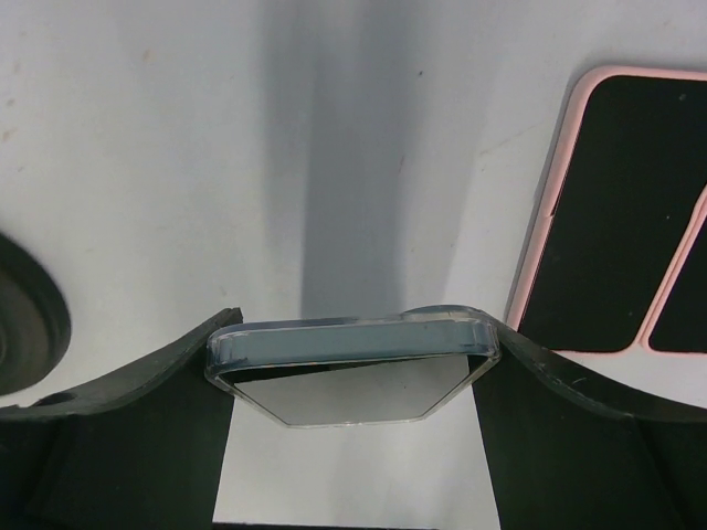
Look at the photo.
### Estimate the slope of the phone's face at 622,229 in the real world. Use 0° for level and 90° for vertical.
1°

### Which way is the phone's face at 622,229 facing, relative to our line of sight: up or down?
Down

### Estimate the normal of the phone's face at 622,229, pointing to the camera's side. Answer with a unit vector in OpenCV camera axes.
[0.00, 0.46, -0.89]

